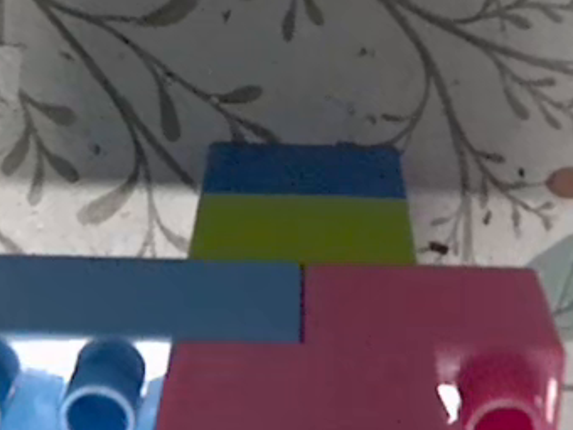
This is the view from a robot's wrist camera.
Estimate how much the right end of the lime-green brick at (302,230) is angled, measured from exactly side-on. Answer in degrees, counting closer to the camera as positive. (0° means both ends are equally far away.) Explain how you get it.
Ends: right (414,232); left (190,228)
Axis, left to right (right, down, forward): (1.00, 0.02, -0.06)
Result: 2
